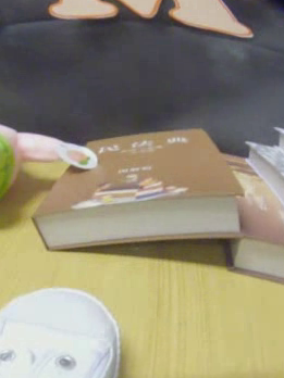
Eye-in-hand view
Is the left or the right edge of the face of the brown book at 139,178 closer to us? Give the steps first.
Normal (right, down, forward): x=-0.21, y=-0.91, z=-0.37
Result: right

